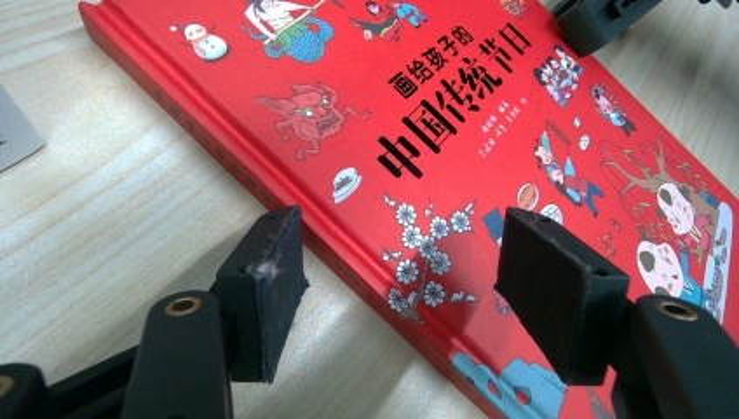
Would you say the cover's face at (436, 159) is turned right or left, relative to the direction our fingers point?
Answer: Right
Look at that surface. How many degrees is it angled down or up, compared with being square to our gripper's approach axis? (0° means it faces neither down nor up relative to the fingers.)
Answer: 41 degrees up
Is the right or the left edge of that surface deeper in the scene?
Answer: The right edge
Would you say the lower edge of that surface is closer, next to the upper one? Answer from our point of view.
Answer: Yep
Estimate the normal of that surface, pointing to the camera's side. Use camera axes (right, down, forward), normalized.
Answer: x=0.35, y=-0.35, z=-0.87
